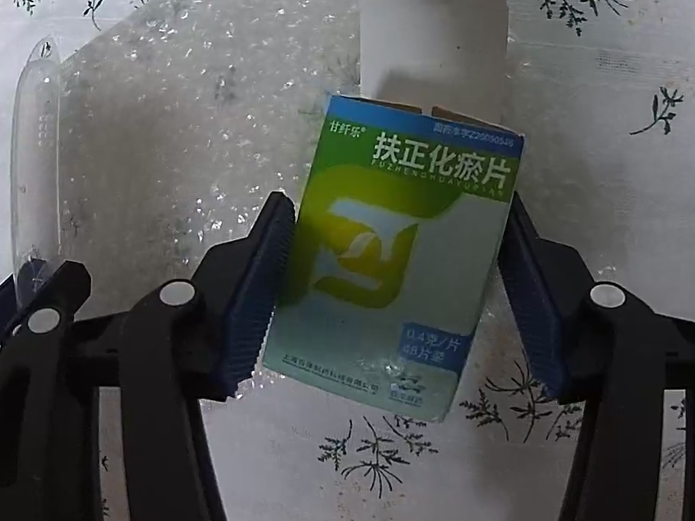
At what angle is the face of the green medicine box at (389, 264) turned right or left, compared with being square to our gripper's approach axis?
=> 13° left
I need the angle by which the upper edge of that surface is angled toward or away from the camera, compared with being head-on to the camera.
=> 8° toward
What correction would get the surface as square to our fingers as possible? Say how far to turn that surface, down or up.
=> Turn it 29° down
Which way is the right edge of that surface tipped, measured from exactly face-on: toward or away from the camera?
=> Toward
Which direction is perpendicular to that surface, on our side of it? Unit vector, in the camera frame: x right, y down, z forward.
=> [-0.29, 0.12, -0.95]
